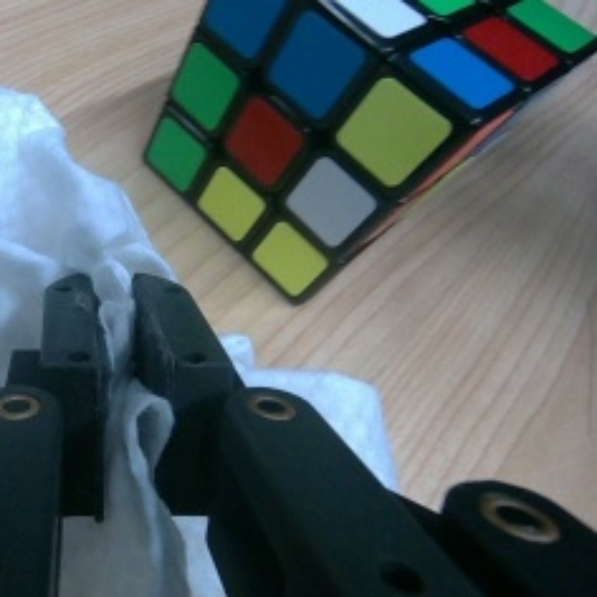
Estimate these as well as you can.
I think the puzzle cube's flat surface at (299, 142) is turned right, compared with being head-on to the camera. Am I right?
No.
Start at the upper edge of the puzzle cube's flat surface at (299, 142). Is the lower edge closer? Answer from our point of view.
No.
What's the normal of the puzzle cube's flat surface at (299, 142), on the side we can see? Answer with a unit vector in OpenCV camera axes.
(-0.49, 0.46, -0.74)
